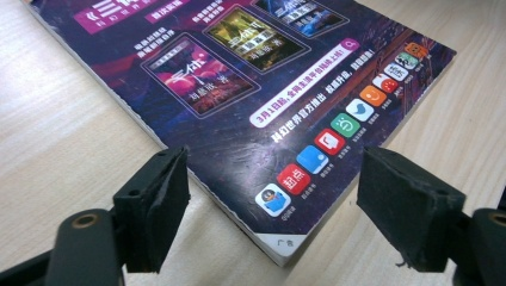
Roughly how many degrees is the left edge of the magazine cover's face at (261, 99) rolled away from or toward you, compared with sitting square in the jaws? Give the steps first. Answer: Normal (right, down, forward): [0.04, -0.51, -0.86]
Line between the fingertips: [1.00, 0.00, 0.00]
Result: 2 degrees toward
